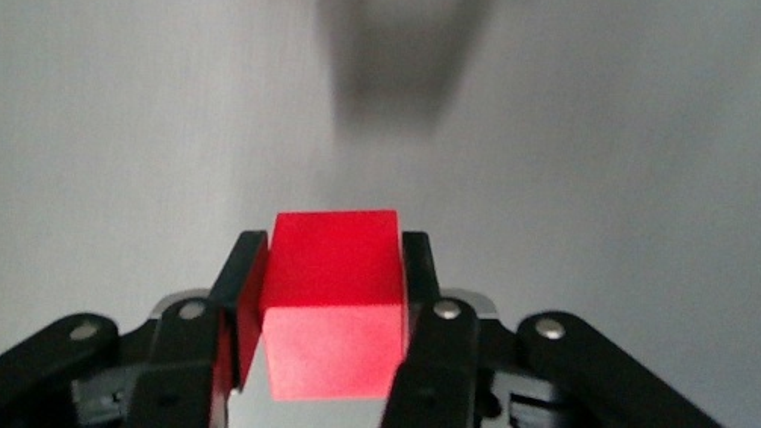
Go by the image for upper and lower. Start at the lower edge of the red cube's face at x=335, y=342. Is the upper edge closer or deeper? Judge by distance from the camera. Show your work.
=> Normal (right, down, forward): x=0.02, y=0.61, z=-0.79
Result: closer
